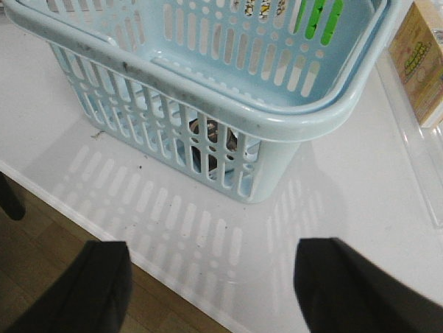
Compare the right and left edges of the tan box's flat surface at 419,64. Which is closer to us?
Right
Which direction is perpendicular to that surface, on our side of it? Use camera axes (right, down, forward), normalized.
(-1.00, -0.02, -0.06)
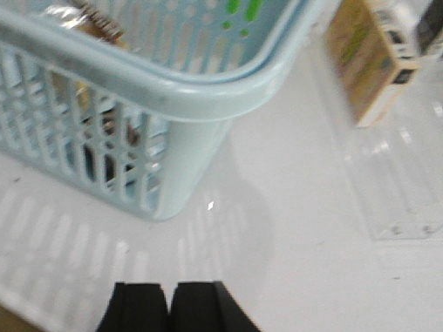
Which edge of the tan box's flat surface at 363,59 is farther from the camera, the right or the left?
Left
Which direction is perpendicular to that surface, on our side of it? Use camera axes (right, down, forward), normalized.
(-0.96, -0.02, -0.27)
